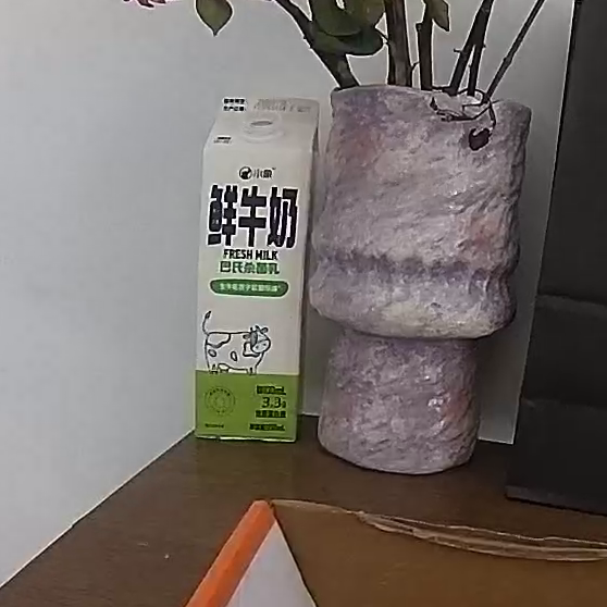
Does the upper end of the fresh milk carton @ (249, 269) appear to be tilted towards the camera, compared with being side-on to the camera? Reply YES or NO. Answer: YES
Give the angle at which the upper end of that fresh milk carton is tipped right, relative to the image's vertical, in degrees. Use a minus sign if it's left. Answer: 4
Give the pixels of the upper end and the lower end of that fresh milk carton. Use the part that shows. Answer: (264, 98) and (241, 441)
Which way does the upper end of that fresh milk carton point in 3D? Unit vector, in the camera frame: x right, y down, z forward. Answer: [0.06, -0.98, -0.17]
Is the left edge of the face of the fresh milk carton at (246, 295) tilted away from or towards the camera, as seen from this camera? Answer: away from the camera
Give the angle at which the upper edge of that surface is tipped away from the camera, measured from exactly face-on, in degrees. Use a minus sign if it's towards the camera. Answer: -9
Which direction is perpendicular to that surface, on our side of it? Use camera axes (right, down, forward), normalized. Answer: [-0.08, 0.17, -0.98]
